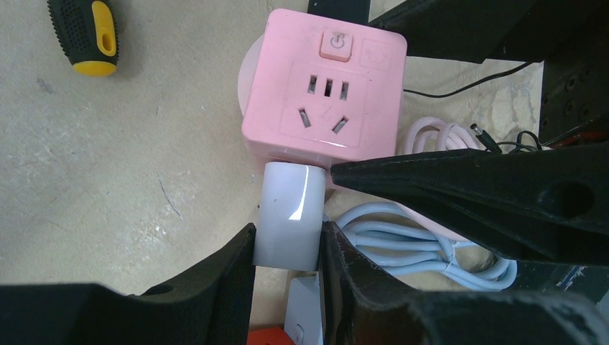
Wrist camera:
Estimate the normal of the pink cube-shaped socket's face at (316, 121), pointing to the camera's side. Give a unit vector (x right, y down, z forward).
x=0.06, y=-0.18, z=-0.98
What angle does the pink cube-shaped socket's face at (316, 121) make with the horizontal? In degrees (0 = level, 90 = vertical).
19°
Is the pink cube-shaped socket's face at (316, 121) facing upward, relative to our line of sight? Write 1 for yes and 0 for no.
1
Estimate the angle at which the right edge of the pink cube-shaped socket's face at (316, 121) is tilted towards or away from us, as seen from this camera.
6° away
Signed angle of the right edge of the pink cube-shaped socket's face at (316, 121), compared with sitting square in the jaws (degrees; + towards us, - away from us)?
-4
